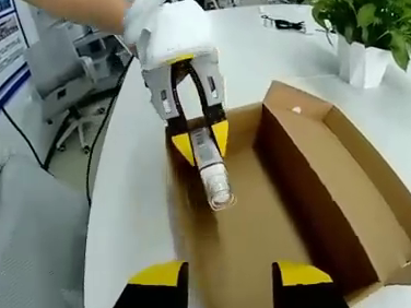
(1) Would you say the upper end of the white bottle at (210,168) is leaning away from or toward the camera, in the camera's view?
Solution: away from the camera
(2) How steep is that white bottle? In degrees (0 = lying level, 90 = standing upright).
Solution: 3 degrees
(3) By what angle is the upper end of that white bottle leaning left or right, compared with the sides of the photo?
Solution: 19 degrees left
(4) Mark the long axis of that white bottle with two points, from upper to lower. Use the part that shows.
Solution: (197,129) and (224,207)
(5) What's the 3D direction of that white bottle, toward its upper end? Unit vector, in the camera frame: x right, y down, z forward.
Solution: x=-0.24, y=-0.70, z=0.67
